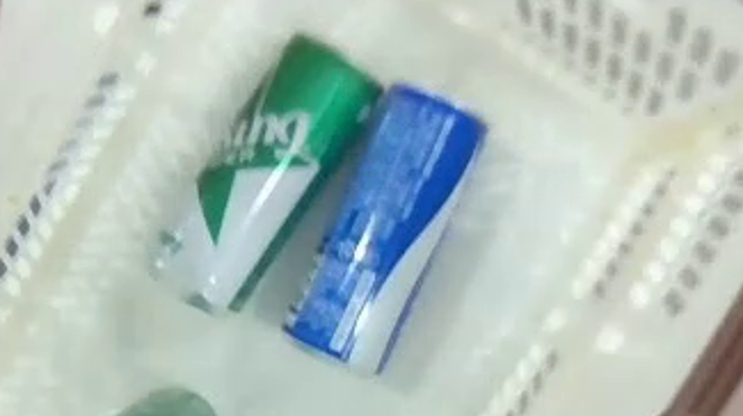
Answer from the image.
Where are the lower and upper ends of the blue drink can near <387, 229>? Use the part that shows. <334, 359> and <438, 98>
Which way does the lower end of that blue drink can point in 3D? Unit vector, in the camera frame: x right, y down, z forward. [-0.37, 0.92, -0.09]
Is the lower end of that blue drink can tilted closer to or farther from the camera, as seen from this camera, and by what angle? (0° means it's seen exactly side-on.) 4° closer to the camera
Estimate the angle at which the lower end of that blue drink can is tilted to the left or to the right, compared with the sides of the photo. 22° to the left
